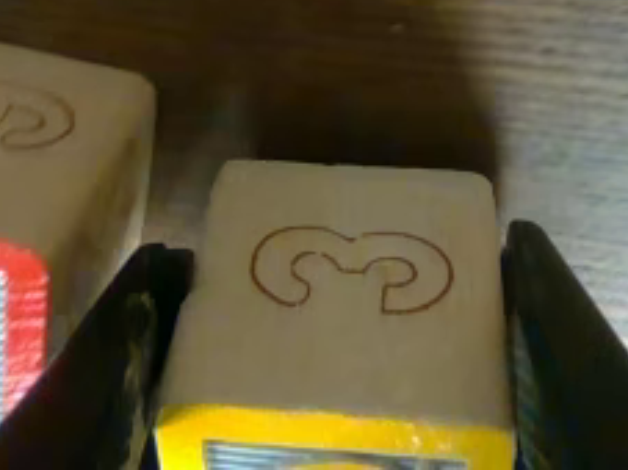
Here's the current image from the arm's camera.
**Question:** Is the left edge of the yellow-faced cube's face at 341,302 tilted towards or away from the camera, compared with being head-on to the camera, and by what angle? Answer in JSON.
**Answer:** {"direction": "towards", "degrees": 1}

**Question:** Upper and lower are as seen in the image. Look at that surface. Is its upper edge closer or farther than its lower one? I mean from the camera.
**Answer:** farther

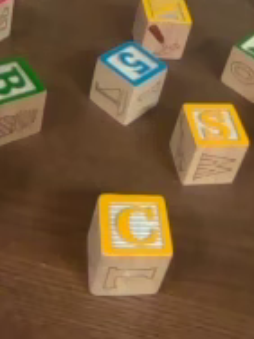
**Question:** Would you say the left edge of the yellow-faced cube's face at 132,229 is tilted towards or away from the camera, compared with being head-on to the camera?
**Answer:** towards

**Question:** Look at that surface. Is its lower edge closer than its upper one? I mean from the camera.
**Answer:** yes

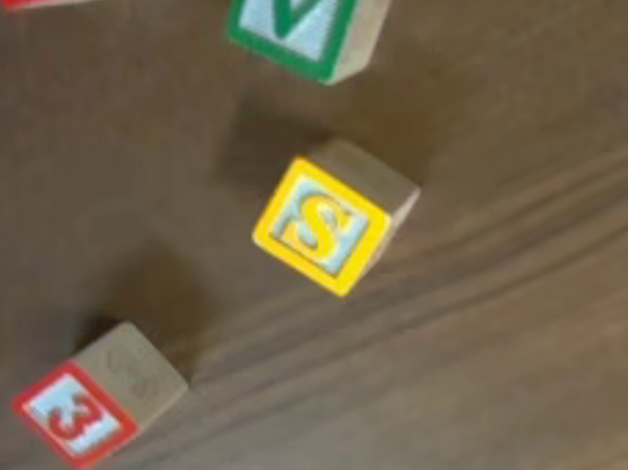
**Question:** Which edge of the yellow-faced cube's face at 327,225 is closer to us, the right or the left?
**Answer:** right

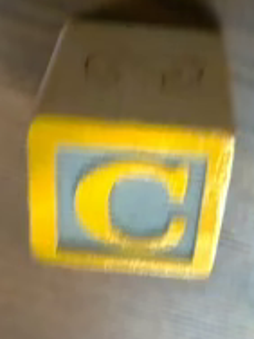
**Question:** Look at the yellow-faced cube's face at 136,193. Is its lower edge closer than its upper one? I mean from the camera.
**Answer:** no

